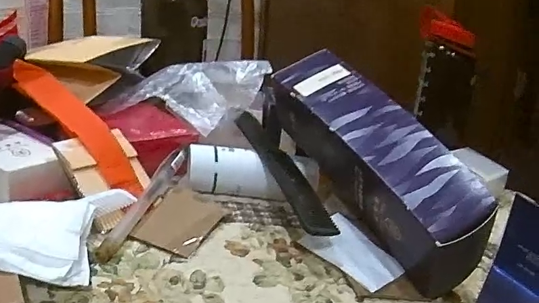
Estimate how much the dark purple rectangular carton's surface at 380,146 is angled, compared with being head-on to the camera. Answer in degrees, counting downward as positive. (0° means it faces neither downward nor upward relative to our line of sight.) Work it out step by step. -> Normal (right, down, forward): (-0.21, -0.68, -0.71)
Result: -44
